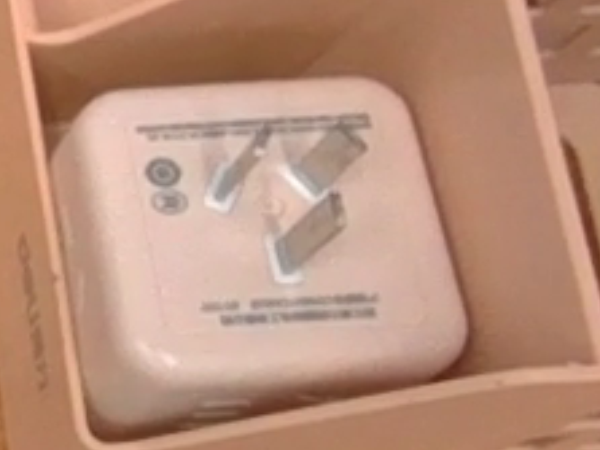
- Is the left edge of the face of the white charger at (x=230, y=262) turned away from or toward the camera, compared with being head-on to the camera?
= Toward the camera
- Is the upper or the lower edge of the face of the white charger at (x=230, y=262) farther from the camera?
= The upper edge
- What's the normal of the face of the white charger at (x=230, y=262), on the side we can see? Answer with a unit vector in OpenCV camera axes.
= (0.35, -0.38, -0.86)
